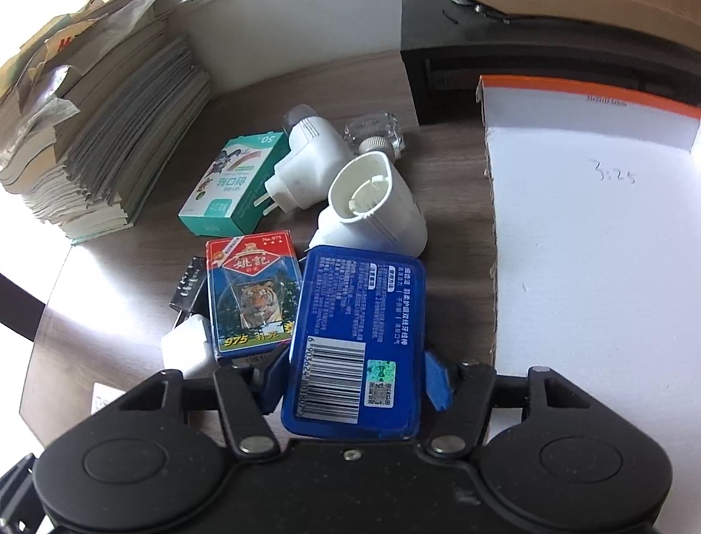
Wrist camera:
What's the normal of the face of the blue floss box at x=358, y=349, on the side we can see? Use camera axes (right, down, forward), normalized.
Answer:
x=0.05, y=-0.45, z=-0.89
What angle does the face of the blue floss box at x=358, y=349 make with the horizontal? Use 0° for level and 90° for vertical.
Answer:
21°
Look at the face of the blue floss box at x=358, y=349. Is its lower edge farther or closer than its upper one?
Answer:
Closer
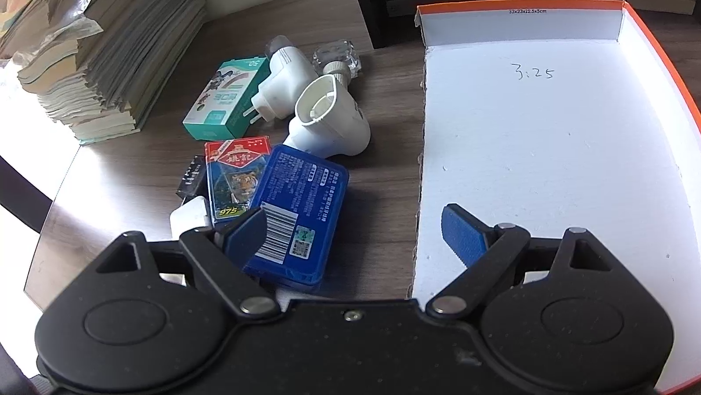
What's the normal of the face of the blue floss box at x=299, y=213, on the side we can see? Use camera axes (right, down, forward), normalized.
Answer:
x=0.26, y=-0.33, z=-0.91
